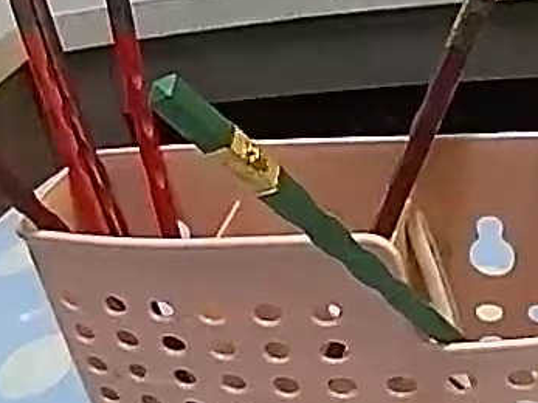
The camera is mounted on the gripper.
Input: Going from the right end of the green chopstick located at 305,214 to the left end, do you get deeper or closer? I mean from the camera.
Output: Closer.
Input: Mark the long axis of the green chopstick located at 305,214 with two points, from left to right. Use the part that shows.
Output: 154,81 and 458,346
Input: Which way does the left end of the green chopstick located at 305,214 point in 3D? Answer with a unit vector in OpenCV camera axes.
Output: (-0.57, -0.48, -0.66)
